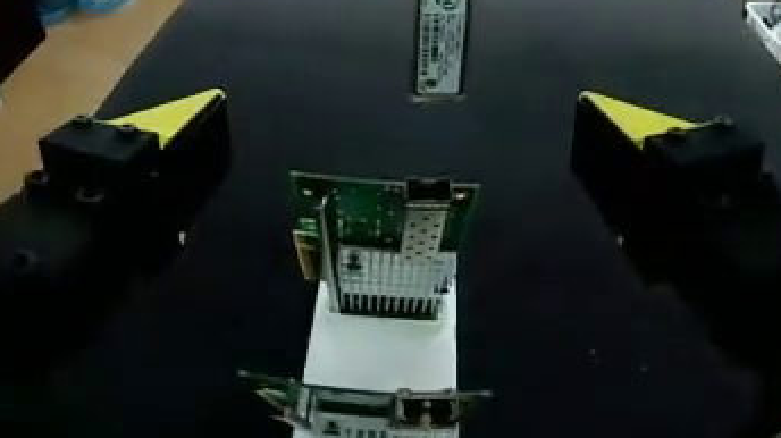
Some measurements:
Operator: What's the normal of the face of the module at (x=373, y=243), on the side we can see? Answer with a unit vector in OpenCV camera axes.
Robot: [-0.07, 0.81, -0.59]
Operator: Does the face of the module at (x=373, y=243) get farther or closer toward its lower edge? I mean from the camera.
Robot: farther
